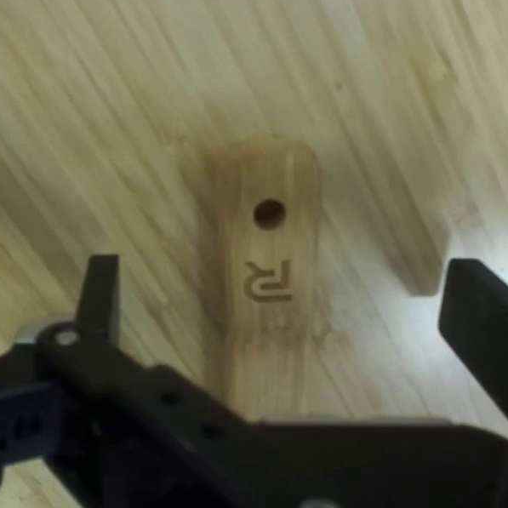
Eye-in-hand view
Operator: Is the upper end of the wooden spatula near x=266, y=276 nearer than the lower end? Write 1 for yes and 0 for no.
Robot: 1
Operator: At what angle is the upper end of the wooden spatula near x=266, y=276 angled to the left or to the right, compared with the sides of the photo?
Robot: 1° left
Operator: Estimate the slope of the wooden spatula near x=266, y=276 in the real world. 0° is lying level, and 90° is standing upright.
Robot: 0°
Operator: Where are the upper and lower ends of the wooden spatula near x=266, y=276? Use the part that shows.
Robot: x=265, y=140 and x=268, y=419
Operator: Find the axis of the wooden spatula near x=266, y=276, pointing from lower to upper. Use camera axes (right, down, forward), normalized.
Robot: x=-0.01, y=-0.90, z=-0.44
